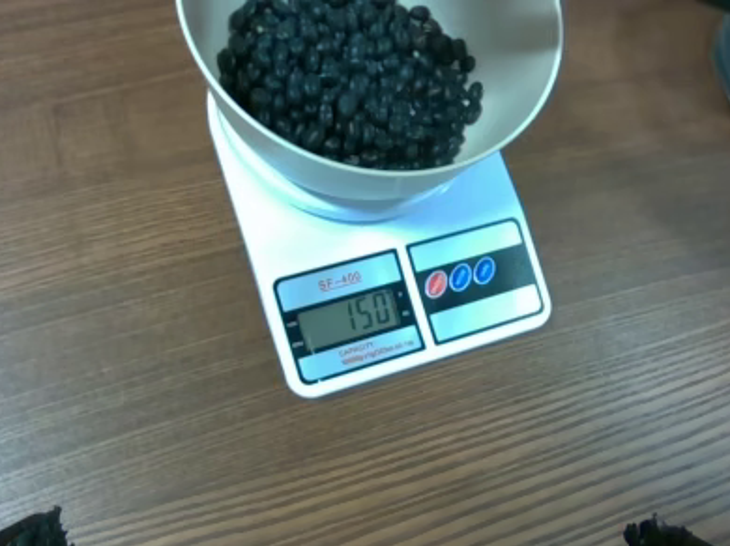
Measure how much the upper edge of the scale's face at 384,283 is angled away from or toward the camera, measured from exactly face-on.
Away by 10°
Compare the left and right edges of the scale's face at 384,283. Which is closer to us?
Left
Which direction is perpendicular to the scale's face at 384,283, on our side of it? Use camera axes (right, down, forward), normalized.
x=0.21, y=-0.19, z=-0.96
